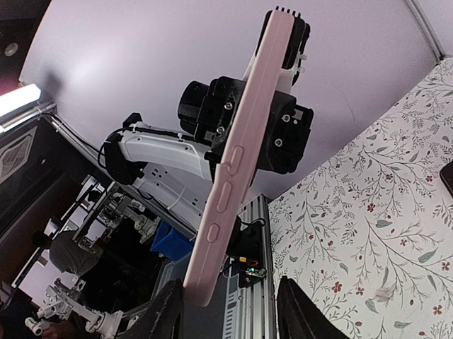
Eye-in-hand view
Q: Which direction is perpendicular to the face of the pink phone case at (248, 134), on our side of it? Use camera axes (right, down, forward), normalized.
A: [0.15, -0.07, -0.99]
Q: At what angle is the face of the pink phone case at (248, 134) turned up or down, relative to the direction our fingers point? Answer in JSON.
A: {"direction": "up", "degrees": 29}
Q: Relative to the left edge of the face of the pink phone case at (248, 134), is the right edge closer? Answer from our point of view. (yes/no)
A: No
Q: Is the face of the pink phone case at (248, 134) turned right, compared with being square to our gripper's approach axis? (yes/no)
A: Yes
